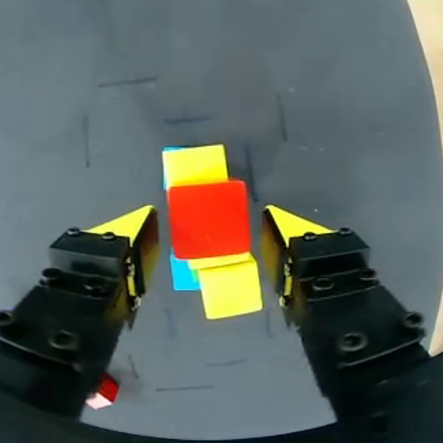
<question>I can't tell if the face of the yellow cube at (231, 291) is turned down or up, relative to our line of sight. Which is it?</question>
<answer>down</answer>
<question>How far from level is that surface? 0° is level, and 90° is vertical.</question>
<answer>1°</answer>
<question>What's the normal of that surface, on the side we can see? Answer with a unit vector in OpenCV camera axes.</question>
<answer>(0.06, 0.19, -0.98)</answer>
